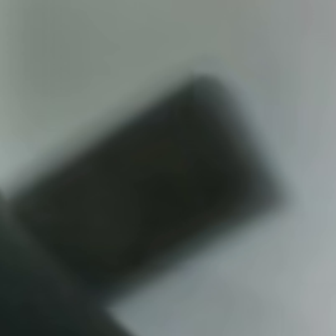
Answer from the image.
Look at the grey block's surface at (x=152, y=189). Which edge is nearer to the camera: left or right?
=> Right
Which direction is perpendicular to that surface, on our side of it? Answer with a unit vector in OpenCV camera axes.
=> x=-0.41, y=-0.08, z=-0.91
